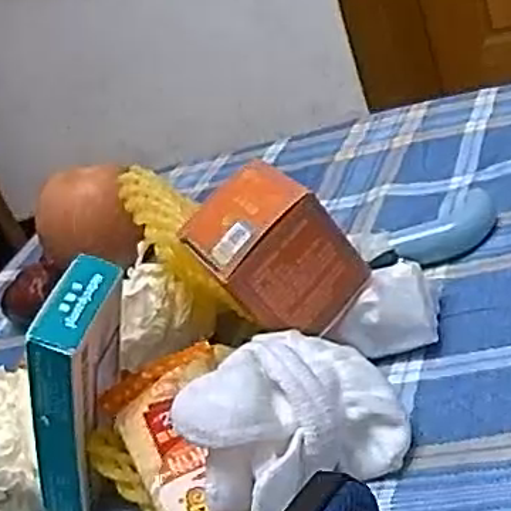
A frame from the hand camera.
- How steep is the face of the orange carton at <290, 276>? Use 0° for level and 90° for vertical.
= 83°.
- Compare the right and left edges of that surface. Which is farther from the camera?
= Right.
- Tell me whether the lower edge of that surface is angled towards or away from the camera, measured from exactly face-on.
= Away.
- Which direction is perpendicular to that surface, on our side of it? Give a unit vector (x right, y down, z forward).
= (0.44, 0.34, -0.83)
